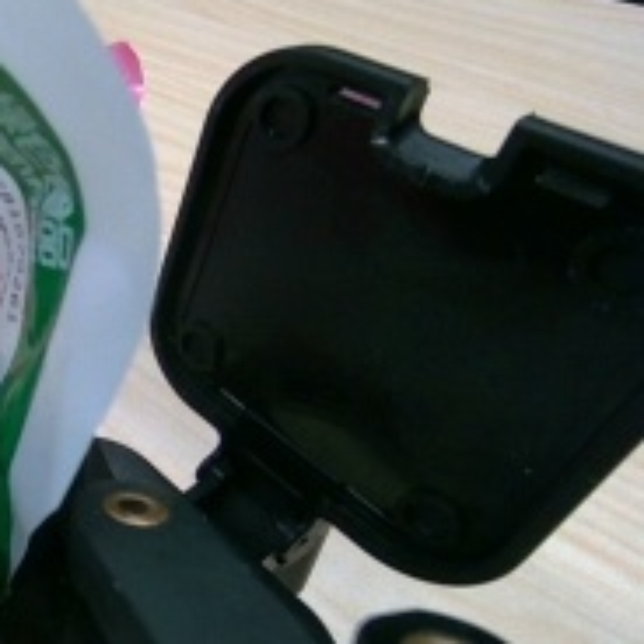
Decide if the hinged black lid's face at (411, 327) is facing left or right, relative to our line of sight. left
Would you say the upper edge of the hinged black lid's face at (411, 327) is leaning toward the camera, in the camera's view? yes
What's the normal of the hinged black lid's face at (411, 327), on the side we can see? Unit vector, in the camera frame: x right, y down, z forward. x=-0.57, y=0.30, z=-0.76
